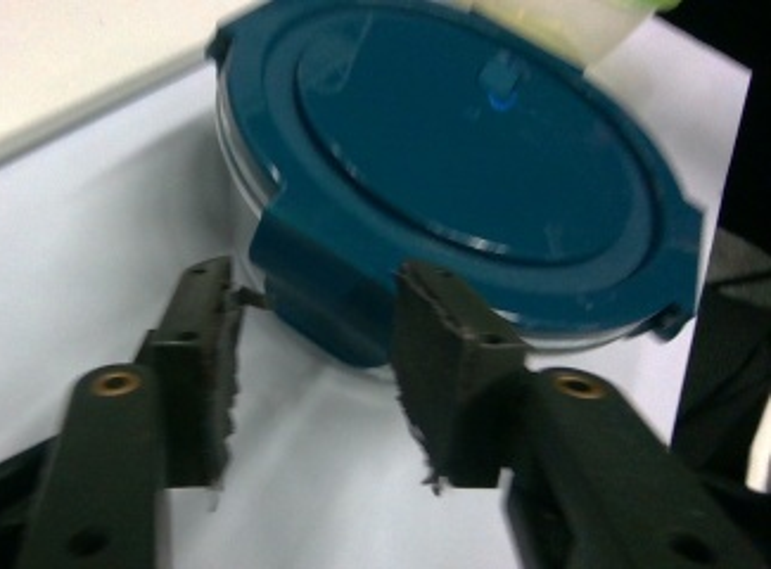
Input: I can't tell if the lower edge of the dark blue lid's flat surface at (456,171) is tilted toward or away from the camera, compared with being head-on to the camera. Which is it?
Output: Toward.
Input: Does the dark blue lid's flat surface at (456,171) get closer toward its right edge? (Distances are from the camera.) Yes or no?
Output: No.
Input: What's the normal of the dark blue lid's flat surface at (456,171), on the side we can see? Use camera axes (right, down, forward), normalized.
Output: [0.38, -0.53, -0.76]
